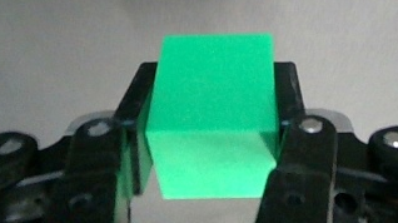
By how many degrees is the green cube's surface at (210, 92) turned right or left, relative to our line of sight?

4 degrees left

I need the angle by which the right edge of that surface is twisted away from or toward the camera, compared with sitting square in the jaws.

1 degree away from the camera

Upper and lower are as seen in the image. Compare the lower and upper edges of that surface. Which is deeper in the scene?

the upper edge

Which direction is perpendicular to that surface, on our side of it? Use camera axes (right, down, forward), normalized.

x=-0.08, y=-0.54, z=-0.83

